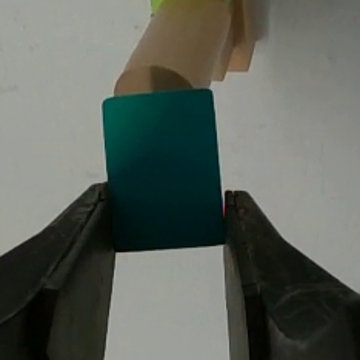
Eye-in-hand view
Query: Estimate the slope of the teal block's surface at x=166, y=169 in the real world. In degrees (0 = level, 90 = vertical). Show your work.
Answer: Normal (right, down, forward): x=-0.02, y=0.10, z=-1.00
Up: x=-0.22, y=0.66, z=-0.71
Result: 39°
